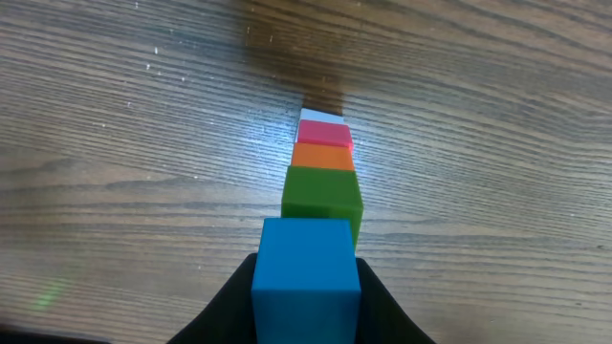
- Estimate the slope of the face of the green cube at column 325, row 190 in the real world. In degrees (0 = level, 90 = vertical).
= 82°.
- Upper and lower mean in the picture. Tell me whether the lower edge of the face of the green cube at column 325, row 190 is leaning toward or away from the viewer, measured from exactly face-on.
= Toward.
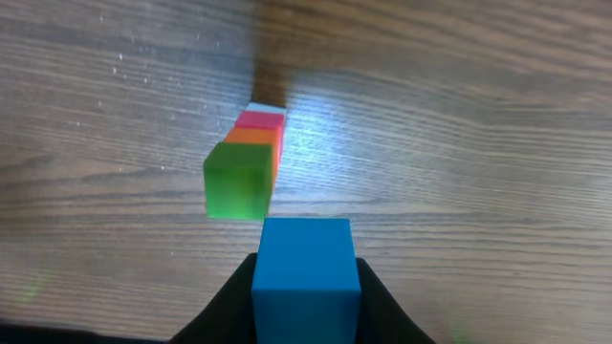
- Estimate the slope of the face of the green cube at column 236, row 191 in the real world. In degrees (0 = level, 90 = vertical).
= 4°.
